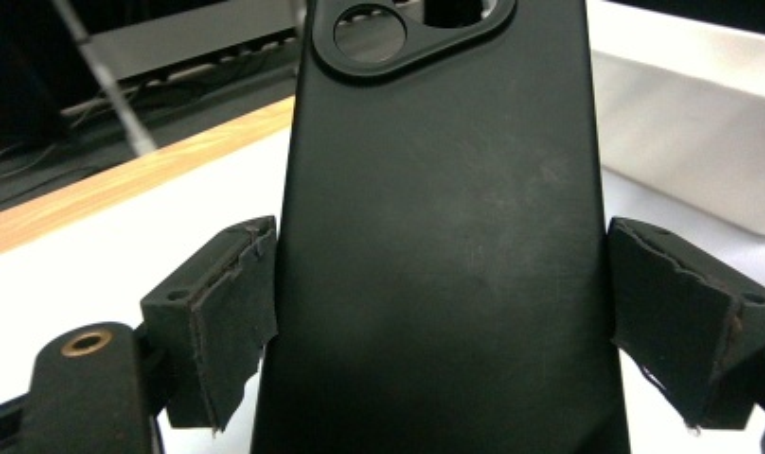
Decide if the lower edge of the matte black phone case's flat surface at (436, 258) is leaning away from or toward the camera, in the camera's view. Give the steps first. Normal (right, down, forward): (-0.08, -0.24, -0.97)
Result: Toward
